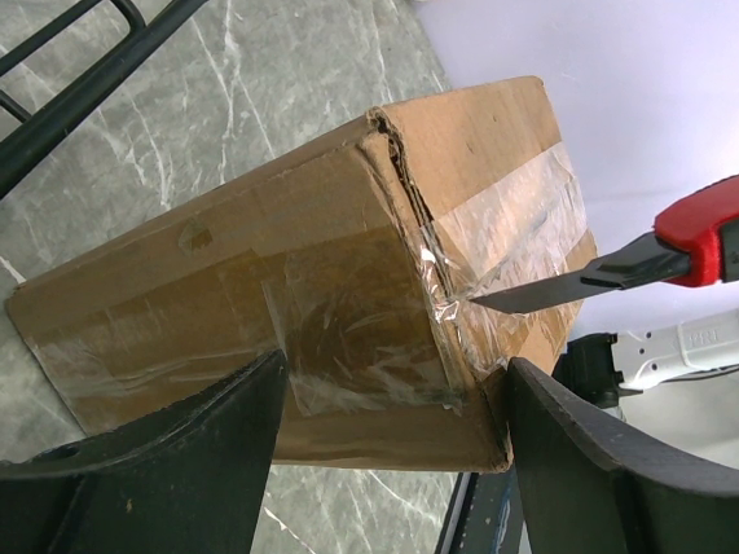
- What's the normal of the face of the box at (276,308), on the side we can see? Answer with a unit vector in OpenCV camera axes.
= x=-0.52, y=0.34, z=-0.78
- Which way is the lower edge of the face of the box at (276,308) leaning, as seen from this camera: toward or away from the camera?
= away
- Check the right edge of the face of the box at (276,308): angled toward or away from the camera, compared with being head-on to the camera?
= toward
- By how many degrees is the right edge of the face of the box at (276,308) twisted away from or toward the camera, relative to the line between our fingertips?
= toward by 26°
